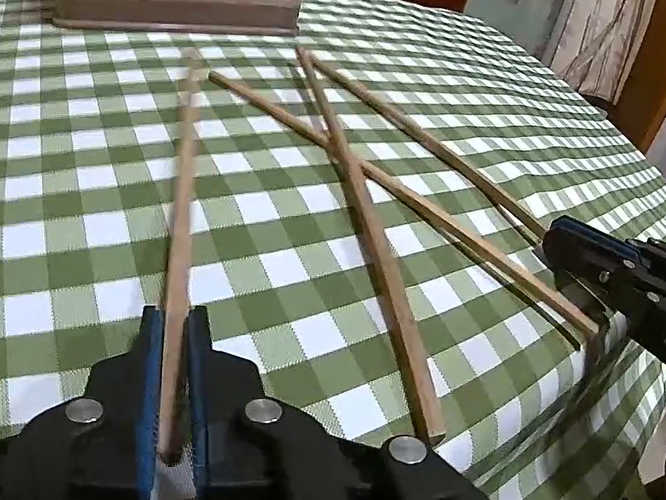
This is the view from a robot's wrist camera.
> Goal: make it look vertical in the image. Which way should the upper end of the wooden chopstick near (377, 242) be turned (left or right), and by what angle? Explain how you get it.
Ends: upper (297, 46); lower (431, 444)
Result: Turn it 19° right
